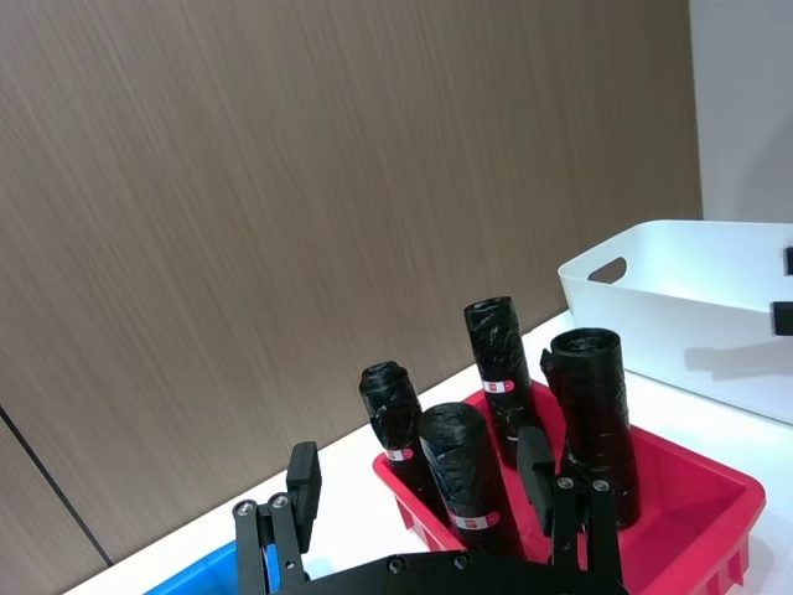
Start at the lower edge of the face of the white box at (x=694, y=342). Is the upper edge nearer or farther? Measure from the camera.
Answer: Nearer.
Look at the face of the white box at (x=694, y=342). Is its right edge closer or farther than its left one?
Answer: Closer.
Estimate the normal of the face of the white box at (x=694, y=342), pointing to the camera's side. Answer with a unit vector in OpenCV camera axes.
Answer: (-0.81, 0.48, -0.32)
